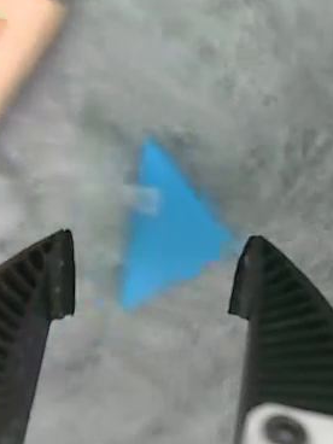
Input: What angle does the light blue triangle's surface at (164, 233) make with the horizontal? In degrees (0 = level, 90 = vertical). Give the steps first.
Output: Normal (right, down, forward): (0.14, 0.48, -0.87)
Up: (0.16, 0.46, -0.87)
Result: 2°
